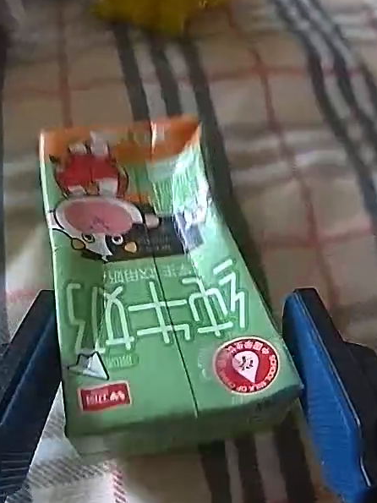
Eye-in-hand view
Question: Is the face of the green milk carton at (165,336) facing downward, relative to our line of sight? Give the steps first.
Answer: Normal (right, down, forward): (0.08, -0.65, -0.75)
Result: no

